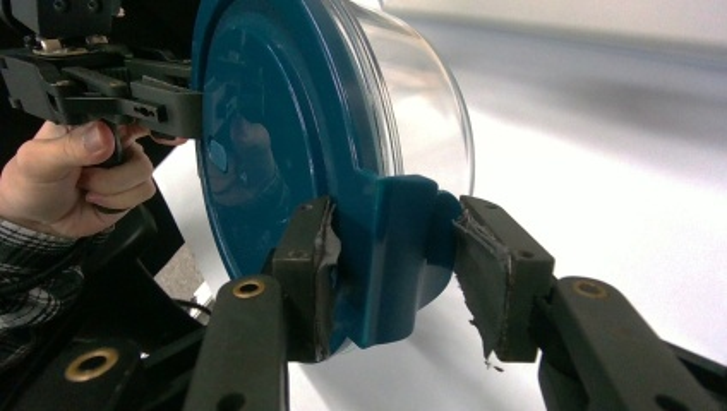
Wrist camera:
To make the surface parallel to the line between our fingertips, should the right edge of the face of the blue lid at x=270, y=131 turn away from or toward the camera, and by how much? turn it 50 deg away from the camera
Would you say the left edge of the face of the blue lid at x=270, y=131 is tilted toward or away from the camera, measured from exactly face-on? away
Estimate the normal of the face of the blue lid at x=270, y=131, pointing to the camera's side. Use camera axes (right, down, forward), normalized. (-0.76, 0.16, -0.63)
